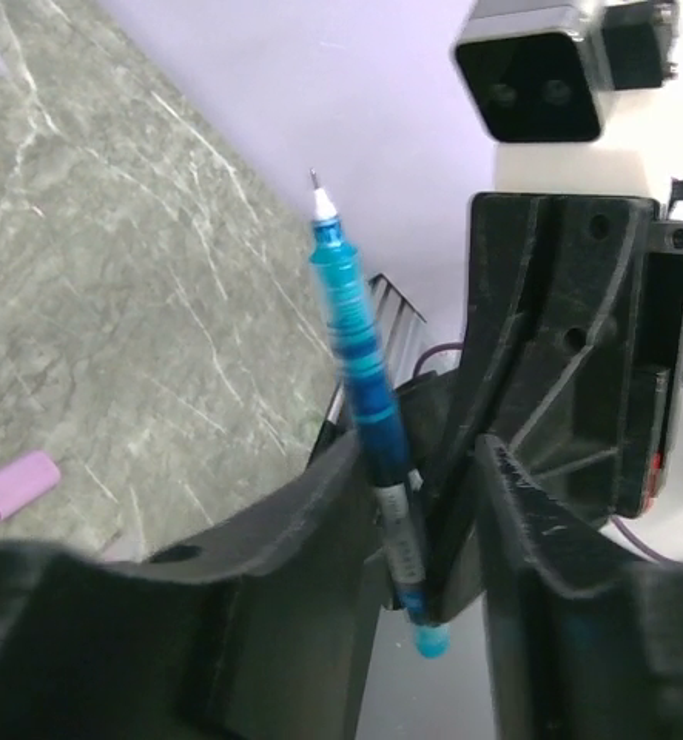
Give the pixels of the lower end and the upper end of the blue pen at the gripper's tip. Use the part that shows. (431, 657) and (317, 169)
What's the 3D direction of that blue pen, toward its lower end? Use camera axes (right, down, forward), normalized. [0.21, 0.85, 0.49]
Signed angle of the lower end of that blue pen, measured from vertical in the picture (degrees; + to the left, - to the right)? -13
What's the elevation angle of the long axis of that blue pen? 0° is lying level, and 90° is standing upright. 29 deg
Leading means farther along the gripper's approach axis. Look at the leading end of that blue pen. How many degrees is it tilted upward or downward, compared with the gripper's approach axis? up by 71 deg
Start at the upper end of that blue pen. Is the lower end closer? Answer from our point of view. no
